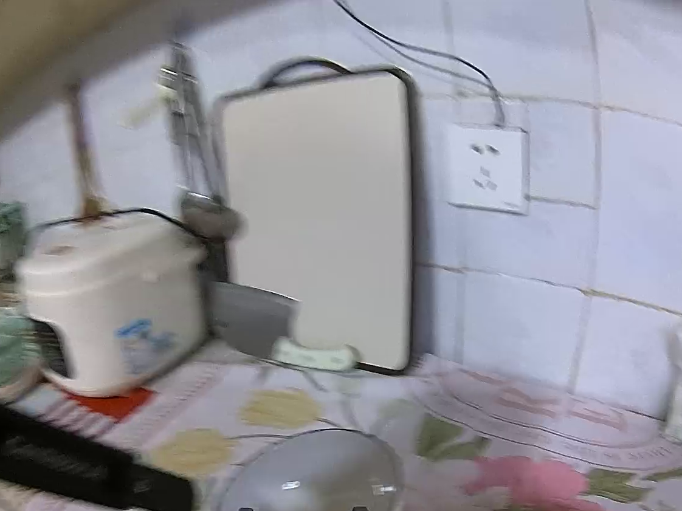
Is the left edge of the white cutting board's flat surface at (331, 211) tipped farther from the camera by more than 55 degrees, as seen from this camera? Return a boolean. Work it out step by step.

Normal (right, down, forward): [-0.49, 0.15, -0.86]
Result: false

